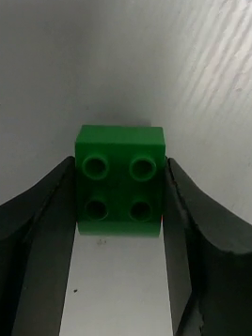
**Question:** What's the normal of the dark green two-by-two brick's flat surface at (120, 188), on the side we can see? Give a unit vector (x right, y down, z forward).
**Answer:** [-0.05, 0.37, -0.93]

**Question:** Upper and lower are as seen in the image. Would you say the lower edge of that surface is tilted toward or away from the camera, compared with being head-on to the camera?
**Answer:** Away

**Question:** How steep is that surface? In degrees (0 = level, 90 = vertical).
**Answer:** 4 degrees

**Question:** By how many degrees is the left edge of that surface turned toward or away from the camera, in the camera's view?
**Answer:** 4 degrees away

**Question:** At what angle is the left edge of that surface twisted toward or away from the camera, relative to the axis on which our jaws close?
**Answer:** 1 degree away

